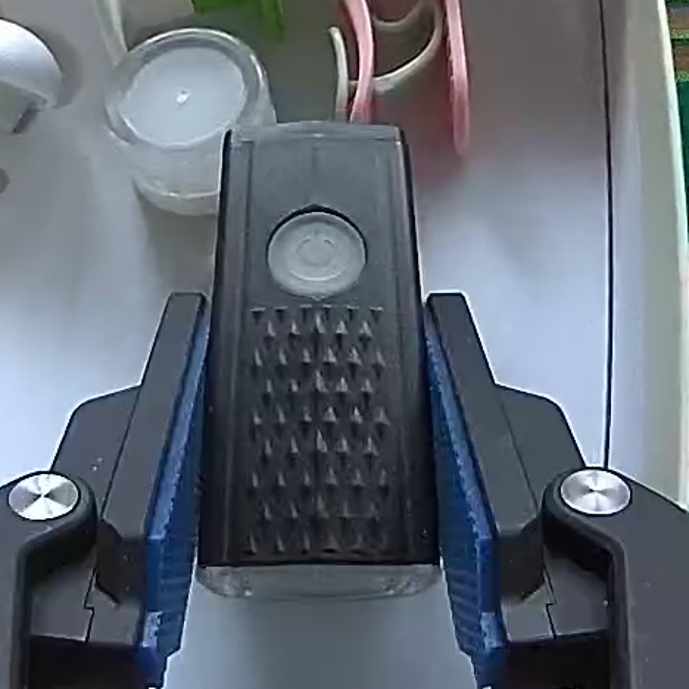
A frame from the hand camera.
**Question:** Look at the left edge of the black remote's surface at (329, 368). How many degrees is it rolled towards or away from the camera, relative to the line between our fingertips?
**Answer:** away by 4°

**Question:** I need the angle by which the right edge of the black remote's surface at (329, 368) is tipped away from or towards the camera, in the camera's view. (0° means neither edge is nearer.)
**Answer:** towards by 3°

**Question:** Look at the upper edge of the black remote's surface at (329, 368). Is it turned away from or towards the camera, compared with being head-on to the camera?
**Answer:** away

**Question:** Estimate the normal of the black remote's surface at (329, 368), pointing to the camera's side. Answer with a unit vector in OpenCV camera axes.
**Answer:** (-0.03, -0.37, -0.93)

